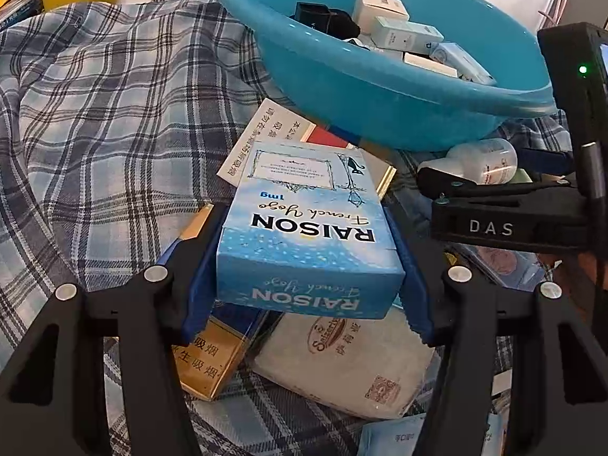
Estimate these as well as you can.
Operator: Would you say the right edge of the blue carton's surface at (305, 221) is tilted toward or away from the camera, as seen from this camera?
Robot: Away.
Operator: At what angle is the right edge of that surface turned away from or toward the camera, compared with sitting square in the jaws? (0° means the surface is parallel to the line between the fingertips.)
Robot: Away by 9°.
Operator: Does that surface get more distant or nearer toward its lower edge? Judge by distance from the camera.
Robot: Nearer.
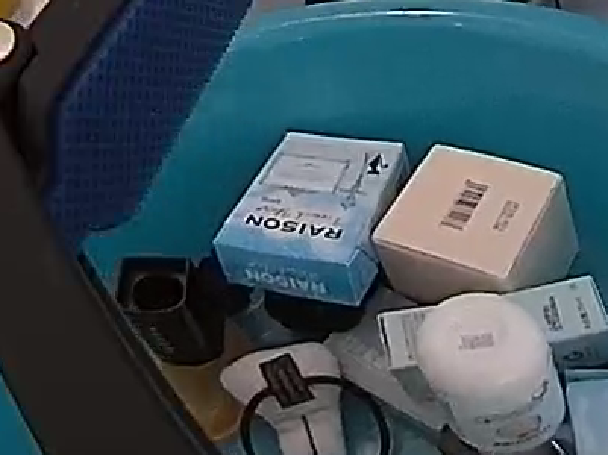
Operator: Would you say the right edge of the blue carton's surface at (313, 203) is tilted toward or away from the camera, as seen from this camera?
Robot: Toward.
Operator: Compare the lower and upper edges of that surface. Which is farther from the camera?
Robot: Upper.
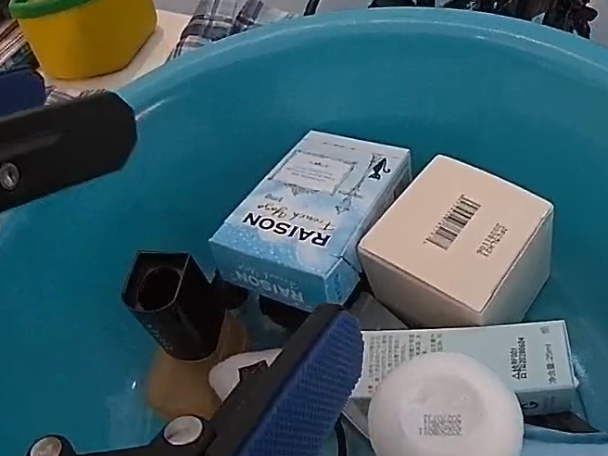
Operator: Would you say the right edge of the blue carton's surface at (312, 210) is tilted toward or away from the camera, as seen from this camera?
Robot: Toward.
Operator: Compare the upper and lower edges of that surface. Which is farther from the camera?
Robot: Upper.
